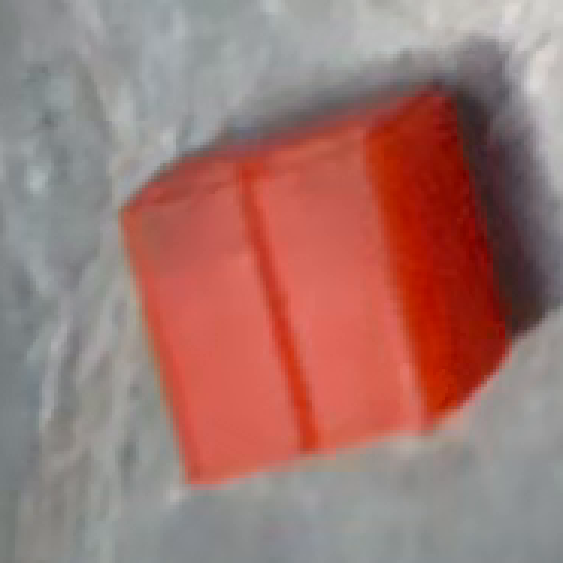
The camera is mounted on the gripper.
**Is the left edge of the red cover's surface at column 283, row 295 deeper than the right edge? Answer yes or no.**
yes

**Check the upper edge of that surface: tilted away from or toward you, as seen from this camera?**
toward

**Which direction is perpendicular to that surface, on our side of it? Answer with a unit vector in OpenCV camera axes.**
[-0.43, 0.36, -0.83]

